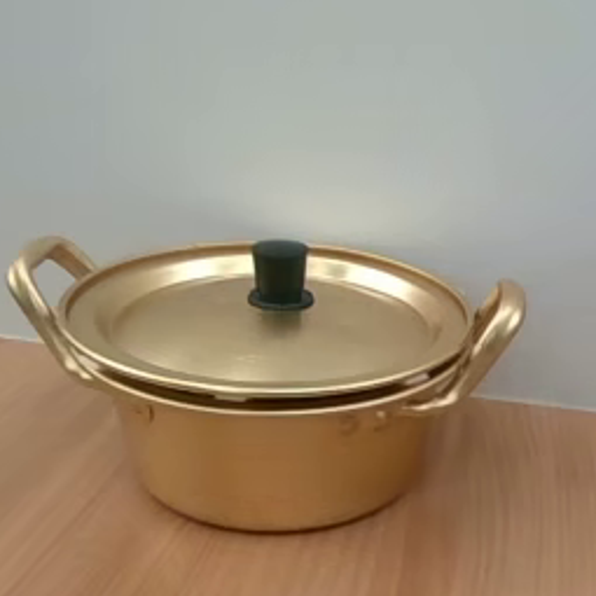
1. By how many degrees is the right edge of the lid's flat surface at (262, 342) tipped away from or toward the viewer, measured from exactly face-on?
4 degrees toward
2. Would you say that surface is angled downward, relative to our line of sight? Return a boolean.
False
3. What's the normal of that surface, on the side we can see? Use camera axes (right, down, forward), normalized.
(0.00, -0.94, -0.34)
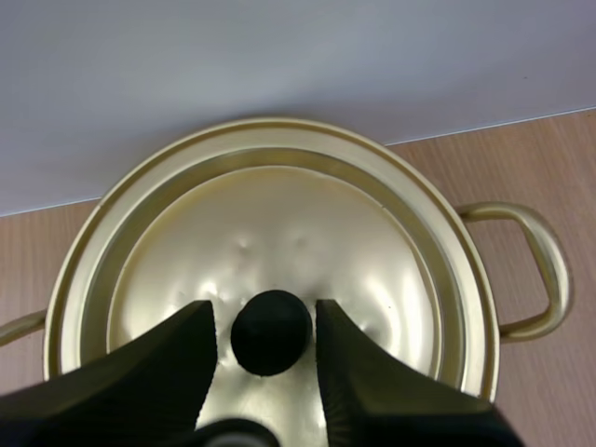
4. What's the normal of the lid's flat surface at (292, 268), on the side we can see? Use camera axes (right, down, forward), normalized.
(-0.05, -0.20, -0.98)
